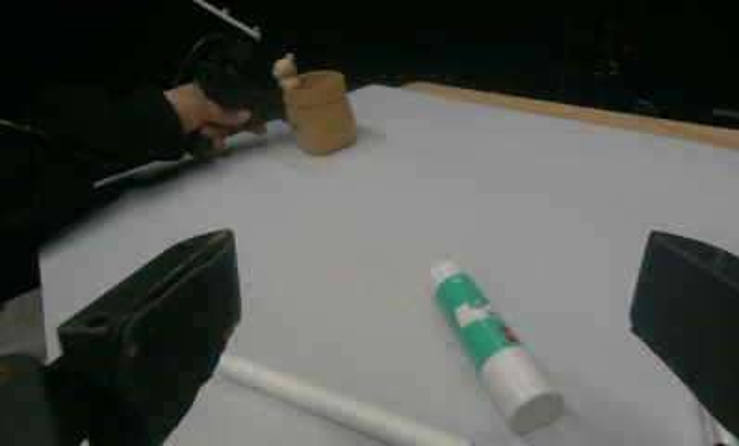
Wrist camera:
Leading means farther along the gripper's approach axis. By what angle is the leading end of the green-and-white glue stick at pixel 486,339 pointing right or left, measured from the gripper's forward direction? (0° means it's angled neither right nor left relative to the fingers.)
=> 17 degrees left
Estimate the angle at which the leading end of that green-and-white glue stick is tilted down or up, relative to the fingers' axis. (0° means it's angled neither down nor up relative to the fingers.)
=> 13 degrees up
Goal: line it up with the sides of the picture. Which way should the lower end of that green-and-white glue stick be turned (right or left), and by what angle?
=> turn it 33 degrees left
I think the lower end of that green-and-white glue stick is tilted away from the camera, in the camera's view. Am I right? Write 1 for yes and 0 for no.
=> 0
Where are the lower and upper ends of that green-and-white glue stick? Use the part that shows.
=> 543,426 and 437,265
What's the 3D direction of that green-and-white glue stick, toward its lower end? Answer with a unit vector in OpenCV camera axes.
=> (0.24, 0.49, -0.84)
